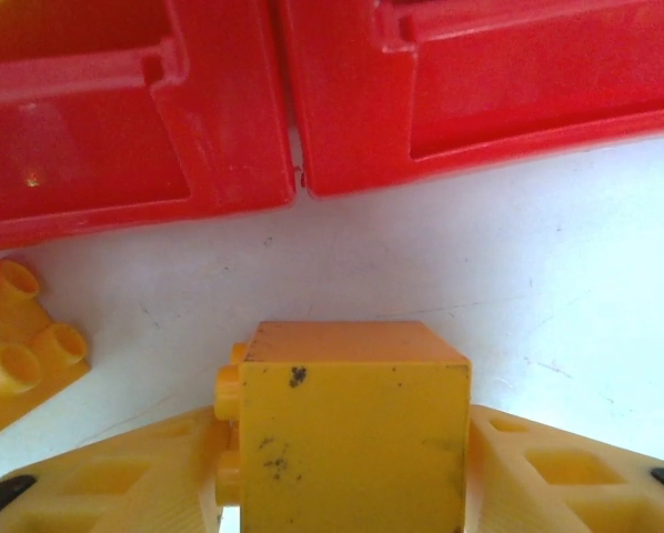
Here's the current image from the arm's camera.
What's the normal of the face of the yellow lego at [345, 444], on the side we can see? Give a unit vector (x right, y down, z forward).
(0.06, 0.03, -1.00)
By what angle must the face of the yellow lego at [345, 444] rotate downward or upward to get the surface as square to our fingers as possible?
turn it 24° downward
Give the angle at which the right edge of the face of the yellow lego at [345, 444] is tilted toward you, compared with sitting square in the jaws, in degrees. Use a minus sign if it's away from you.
-4
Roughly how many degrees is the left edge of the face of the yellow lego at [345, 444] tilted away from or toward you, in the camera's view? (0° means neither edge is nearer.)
6° toward me
